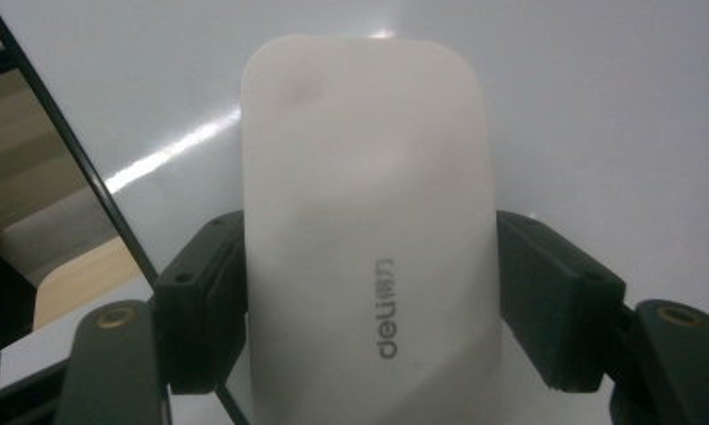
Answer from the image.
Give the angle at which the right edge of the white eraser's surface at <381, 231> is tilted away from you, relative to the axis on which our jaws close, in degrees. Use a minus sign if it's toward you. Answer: 8
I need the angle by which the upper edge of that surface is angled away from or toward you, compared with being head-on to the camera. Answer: Away by 3 deg.
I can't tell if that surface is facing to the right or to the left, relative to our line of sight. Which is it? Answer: Right.
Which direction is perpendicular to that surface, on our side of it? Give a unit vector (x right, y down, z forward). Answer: (0.20, -0.10, -0.97)
